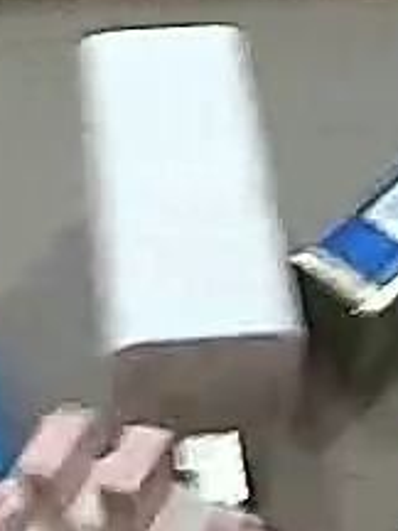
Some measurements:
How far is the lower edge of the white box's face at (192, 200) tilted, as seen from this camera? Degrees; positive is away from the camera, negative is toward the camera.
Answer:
-37
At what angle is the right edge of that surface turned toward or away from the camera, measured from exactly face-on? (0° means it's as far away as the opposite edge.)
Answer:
5 deg away
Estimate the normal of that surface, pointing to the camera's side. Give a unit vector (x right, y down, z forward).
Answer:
x=0.07, y=-0.57, z=-0.82
